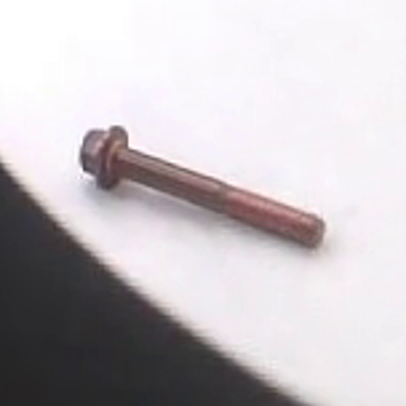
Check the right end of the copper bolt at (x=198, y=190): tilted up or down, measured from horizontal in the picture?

Down.

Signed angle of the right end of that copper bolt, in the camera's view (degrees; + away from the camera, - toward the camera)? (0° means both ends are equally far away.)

-19

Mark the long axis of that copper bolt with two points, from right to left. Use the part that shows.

(x=323, y=236) and (x=82, y=146)

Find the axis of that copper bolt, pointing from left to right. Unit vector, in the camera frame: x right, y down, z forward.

(0.90, 0.29, -0.31)

